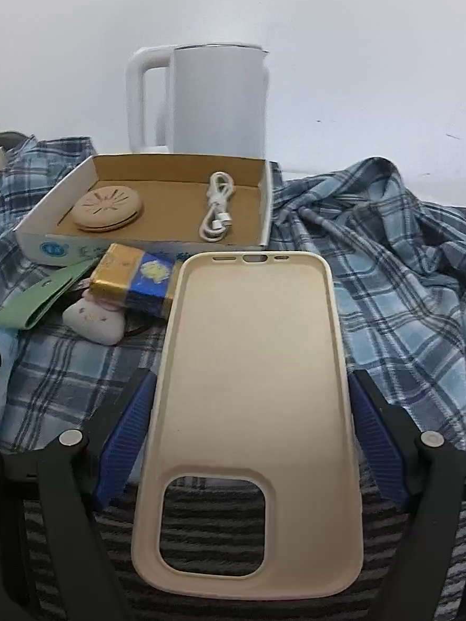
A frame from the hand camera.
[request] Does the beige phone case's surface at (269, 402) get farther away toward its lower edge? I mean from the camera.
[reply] No
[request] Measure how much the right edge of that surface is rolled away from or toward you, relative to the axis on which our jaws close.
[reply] Toward by 2°
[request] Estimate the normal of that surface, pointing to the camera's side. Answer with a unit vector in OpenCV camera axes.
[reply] (-0.07, -0.61, -0.79)
